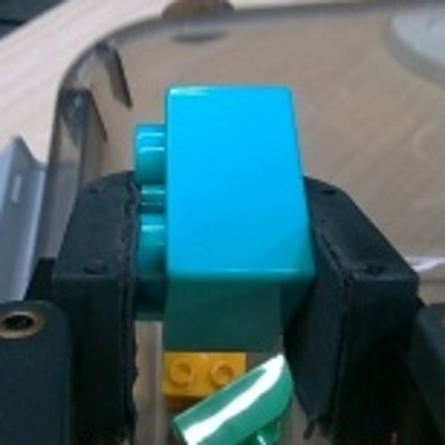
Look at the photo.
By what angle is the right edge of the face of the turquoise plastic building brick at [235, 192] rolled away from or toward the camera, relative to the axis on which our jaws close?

0°

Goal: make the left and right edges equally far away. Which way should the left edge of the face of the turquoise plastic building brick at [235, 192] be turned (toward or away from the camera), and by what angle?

turn it away from the camera by 7°

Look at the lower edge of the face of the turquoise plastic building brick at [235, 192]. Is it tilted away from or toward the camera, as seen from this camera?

toward the camera

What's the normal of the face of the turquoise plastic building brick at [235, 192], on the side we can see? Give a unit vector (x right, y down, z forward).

[0.08, -0.52, -0.85]

